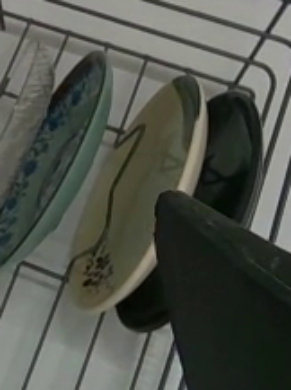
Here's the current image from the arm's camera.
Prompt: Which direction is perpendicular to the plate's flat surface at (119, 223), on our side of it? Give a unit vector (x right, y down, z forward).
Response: (-0.85, -0.37, -0.37)

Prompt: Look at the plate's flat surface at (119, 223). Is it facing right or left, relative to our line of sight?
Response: left

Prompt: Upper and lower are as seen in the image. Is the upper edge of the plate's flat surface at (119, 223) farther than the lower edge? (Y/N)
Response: Y

